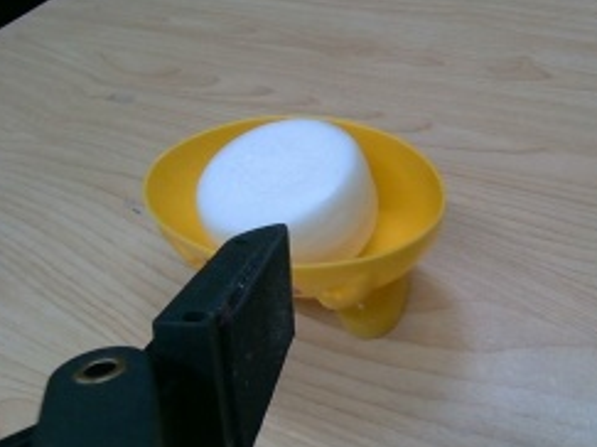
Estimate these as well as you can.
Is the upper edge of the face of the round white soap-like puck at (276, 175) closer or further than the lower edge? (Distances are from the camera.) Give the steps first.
Normal (right, down, forward): x=-0.31, y=-0.65, z=-0.70
Result: further
